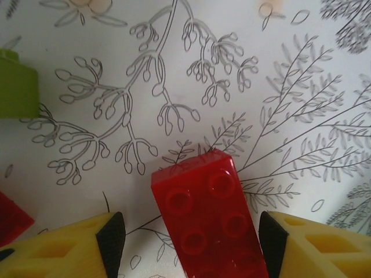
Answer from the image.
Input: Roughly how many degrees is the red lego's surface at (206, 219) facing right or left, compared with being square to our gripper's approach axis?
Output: Right by 7 degrees.
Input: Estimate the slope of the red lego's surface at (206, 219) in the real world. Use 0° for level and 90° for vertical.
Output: 4 degrees.
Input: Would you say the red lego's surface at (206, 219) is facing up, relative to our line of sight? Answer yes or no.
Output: No.
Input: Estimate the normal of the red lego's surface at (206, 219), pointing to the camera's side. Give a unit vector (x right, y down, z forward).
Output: x=0.09, y=0.15, z=-0.99
